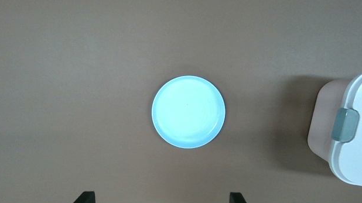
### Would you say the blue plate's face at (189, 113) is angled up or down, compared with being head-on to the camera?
down

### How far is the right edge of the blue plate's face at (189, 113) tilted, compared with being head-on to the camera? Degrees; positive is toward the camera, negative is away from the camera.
-2

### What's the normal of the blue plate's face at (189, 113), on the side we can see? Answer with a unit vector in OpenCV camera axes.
(0.00, 0.09, -1.00)

